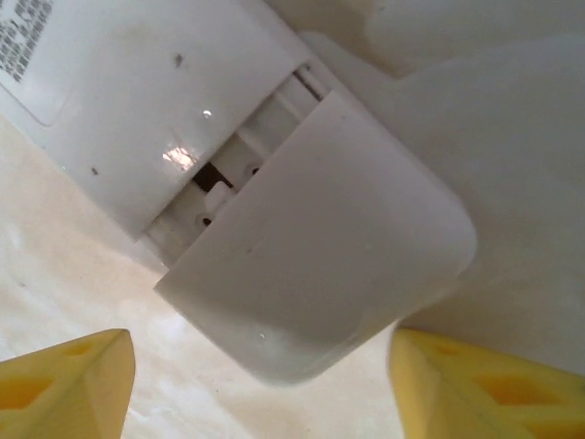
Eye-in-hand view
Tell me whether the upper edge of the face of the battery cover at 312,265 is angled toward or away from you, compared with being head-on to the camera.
Toward me
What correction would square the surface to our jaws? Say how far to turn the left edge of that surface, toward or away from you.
Turn it toward me by 11 degrees
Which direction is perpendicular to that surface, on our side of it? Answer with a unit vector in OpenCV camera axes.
[-0.11, 0.36, -0.93]
